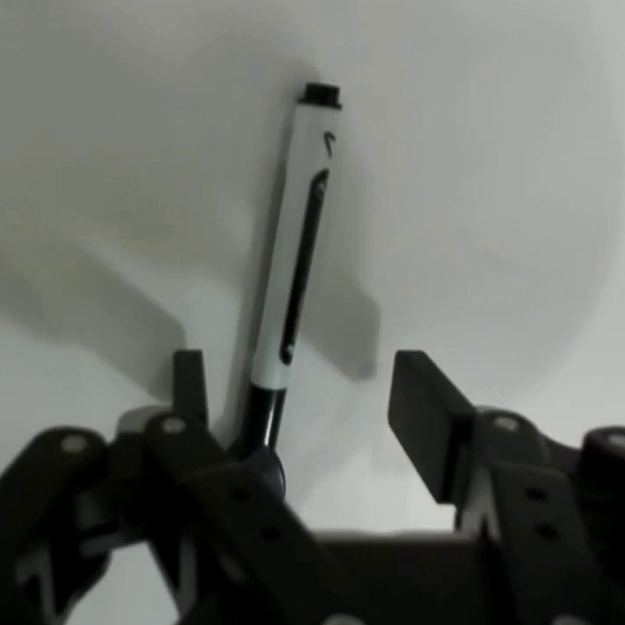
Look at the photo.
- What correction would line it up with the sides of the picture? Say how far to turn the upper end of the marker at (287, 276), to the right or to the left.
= Turn it 10° to the left.
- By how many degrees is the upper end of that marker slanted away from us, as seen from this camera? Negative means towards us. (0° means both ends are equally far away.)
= -13
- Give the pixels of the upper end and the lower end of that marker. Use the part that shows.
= (322, 83) and (254, 459)
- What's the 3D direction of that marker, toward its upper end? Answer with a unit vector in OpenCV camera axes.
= x=0.18, y=-0.95, z=-0.25
